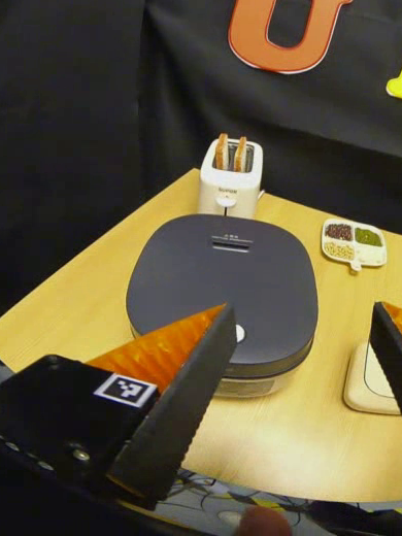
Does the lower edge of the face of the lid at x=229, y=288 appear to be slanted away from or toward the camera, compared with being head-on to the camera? Toward
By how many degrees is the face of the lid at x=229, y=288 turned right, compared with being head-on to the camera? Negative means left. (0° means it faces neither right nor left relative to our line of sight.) 5
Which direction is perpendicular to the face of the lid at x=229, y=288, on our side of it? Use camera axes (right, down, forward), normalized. x=0.02, y=-0.64, z=-0.77
